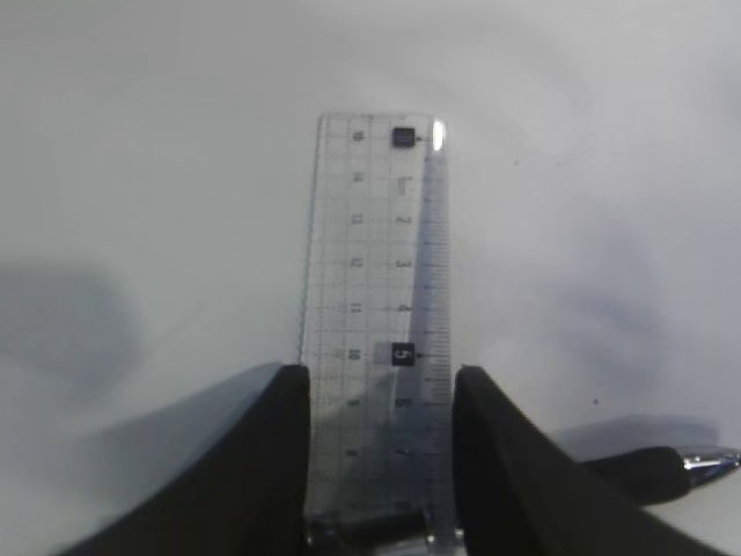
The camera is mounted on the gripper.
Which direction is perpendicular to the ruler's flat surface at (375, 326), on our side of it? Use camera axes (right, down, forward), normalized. (0.06, -0.14, -0.99)
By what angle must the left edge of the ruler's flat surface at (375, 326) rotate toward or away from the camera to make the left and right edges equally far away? Turn it 4 degrees away from the camera
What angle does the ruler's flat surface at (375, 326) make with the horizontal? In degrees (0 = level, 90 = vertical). 5 degrees
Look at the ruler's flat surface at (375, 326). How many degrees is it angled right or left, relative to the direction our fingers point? 4 degrees right
